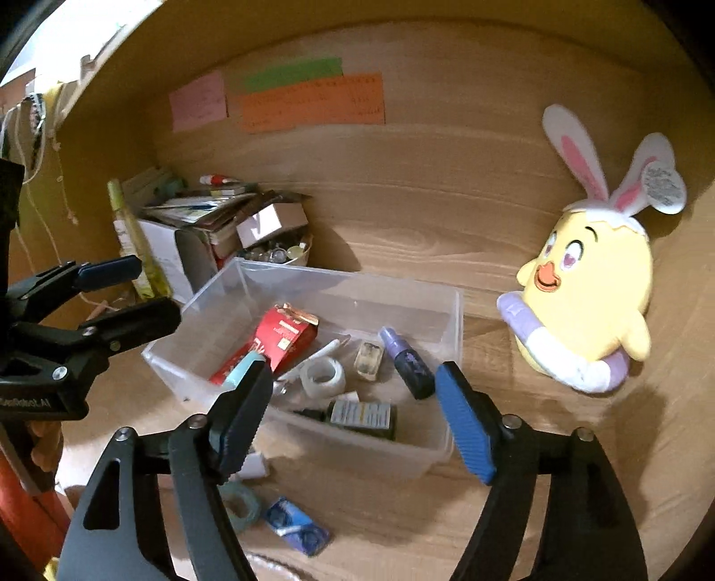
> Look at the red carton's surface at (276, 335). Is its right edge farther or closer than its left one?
closer
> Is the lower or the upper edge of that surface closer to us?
the lower edge
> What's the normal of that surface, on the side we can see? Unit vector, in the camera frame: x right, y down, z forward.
x=-0.19, y=-0.59, z=-0.79
